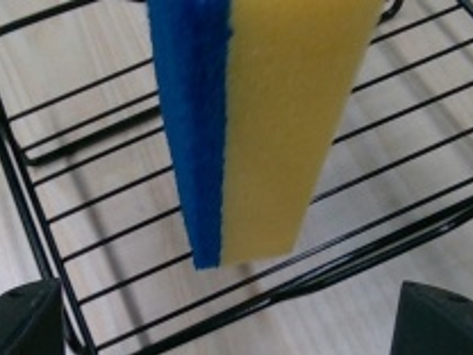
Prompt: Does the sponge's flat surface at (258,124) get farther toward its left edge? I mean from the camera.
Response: No

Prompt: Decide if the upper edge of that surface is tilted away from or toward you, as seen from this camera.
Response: Toward me

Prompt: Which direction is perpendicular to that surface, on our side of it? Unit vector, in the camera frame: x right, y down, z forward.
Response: (0.19, 0.83, -0.53)

